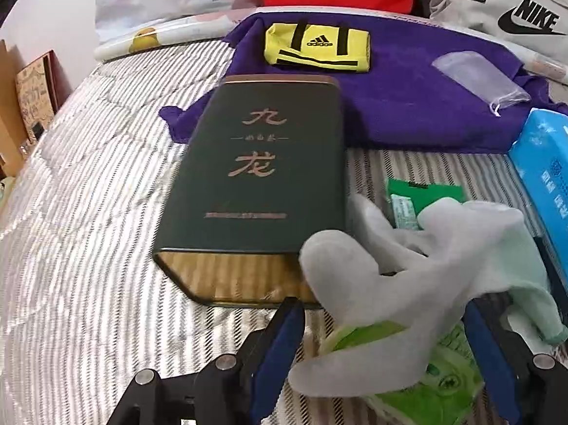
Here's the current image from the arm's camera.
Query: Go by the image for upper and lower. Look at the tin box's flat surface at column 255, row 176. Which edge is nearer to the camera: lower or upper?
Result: Lower
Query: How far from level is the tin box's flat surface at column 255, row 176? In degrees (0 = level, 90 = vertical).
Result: 1 degree
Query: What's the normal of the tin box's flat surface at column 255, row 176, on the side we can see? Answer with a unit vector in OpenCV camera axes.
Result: (-0.07, -0.57, -0.82)
